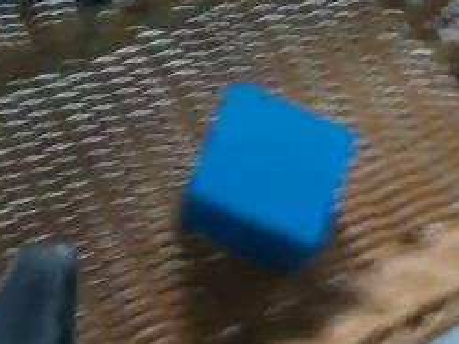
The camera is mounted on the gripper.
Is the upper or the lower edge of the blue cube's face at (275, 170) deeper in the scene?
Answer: upper
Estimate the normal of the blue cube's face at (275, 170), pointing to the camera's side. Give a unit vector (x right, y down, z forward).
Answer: [0.11, -0.33, -0.94]
